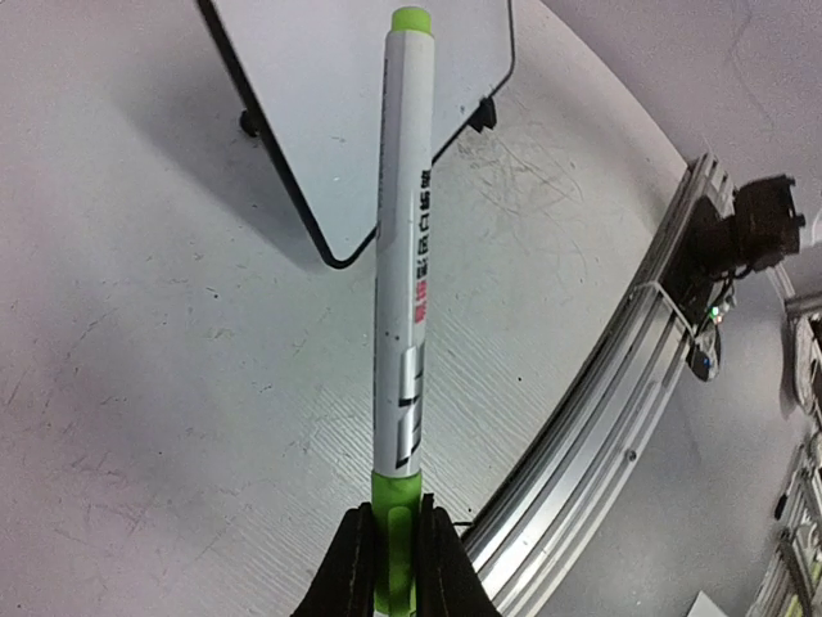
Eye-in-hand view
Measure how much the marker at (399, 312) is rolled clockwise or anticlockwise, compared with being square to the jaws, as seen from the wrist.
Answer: 2° clockwise.
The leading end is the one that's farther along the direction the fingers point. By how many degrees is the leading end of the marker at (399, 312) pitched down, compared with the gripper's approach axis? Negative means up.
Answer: -68
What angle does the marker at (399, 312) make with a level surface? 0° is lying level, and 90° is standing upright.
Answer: 17°.
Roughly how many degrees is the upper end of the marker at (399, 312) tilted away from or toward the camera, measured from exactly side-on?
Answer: 8° toward the camera.
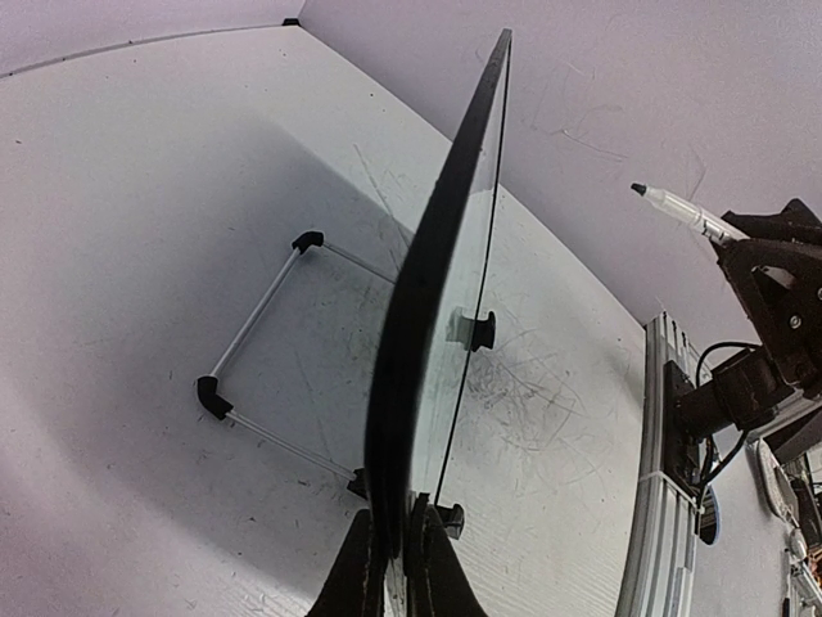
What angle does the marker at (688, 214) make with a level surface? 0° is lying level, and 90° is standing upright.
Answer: 15°.
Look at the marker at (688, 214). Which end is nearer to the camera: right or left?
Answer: The left end.
